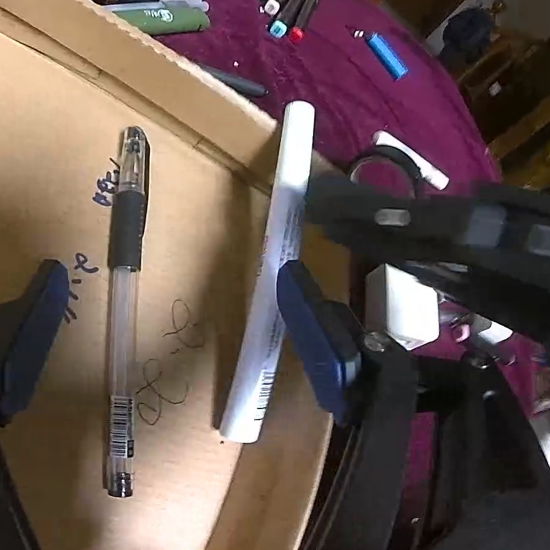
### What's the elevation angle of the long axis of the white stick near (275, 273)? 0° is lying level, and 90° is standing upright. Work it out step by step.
Ends: upper (299, 101); lower (234, 441)
Axis, lower to upper (right, down, forward): x=0.17, y=-0.97, z=0.17
Up: x=0.63, y=-0.30, z=-0.72
Result: 16 degrees

